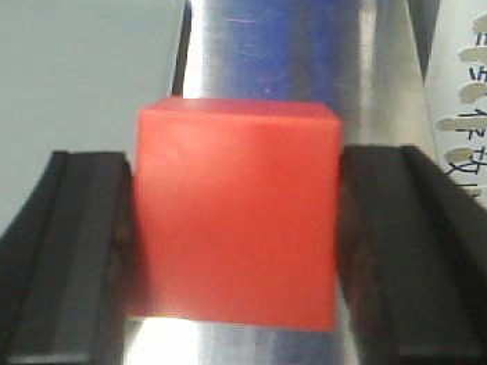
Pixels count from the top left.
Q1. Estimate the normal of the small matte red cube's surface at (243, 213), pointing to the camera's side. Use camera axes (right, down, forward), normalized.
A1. [-0.05, 0.27, -0.96]

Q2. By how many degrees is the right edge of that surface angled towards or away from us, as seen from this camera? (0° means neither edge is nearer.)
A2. 3 degrees towards

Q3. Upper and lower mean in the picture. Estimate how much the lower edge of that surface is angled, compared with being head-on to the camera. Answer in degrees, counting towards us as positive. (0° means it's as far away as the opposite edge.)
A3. -18

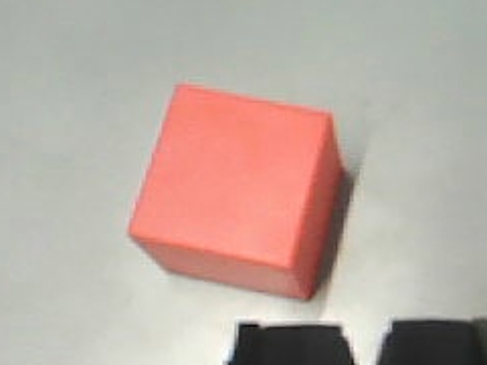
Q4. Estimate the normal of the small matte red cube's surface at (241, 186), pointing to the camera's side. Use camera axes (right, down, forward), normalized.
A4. [-0.13, -0.31, -0.94]

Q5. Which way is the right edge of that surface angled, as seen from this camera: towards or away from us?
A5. Towards

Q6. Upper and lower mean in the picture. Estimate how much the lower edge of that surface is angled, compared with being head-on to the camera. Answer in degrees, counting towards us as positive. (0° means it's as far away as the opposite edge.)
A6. 18

